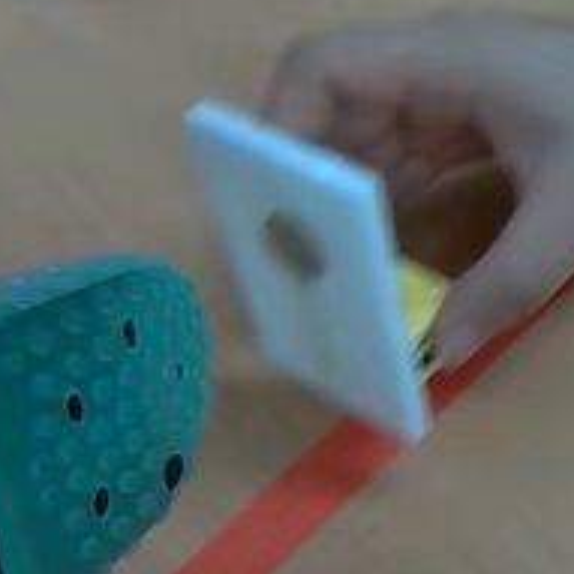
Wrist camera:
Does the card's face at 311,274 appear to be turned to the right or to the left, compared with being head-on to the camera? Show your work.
Normal (right, down, forward): [-0.66, 0.60, -0.45]
Result: Left
